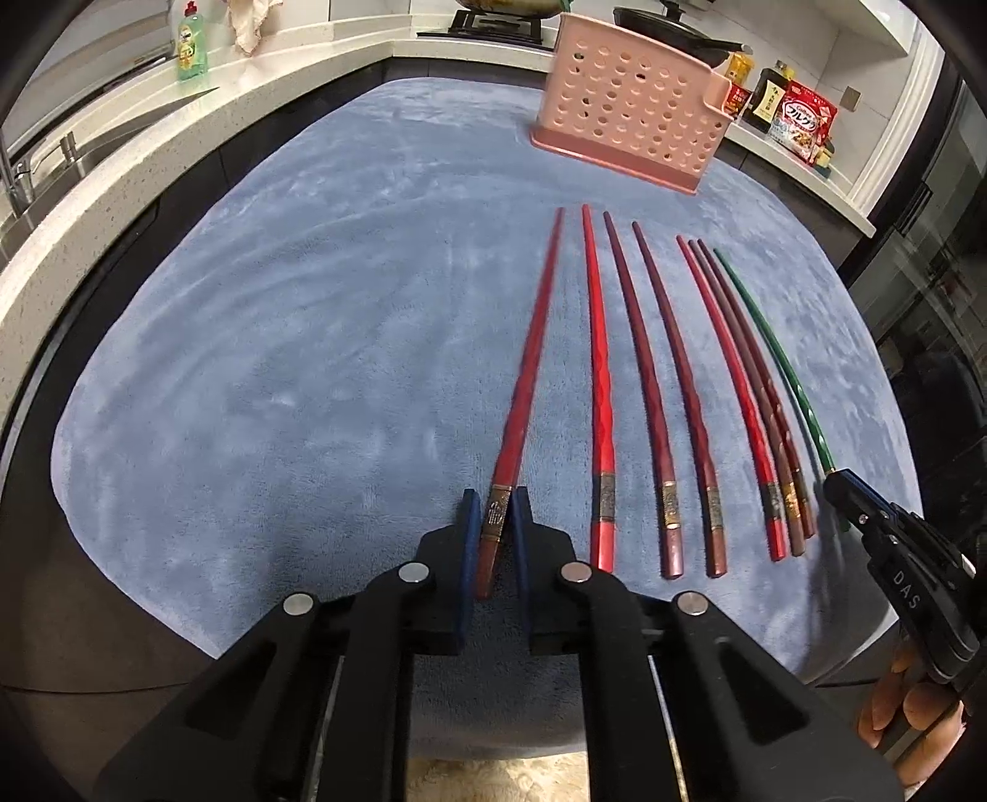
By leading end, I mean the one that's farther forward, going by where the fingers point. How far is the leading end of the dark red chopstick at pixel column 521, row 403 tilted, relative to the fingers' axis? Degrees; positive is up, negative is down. 43
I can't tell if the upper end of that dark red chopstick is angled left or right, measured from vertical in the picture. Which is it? Right.
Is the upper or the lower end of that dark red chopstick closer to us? Lower.
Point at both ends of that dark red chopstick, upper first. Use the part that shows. column 561, row 208 and column 475, row 598
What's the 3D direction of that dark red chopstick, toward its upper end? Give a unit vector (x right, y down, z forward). [0.22, -0.83, 0.52]
